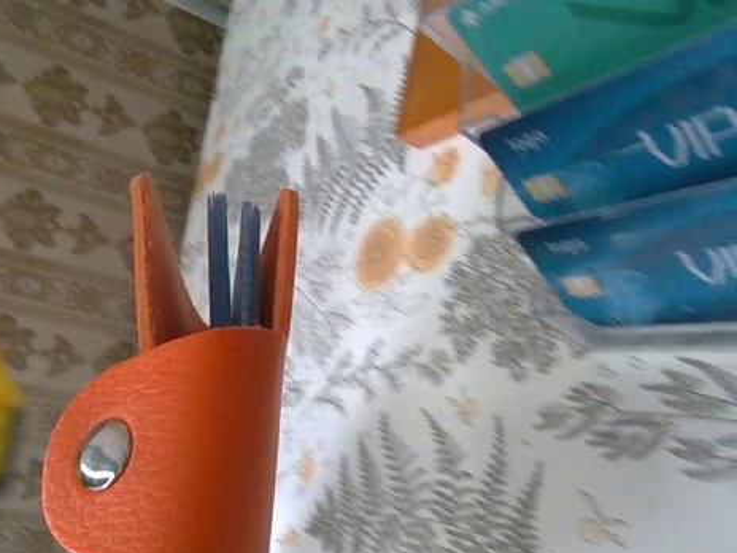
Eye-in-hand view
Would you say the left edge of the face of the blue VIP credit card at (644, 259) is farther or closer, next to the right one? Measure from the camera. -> farther
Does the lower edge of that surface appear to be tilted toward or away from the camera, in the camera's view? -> away
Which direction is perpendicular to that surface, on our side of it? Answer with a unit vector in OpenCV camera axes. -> [-0.52, 0.71, -0.48]
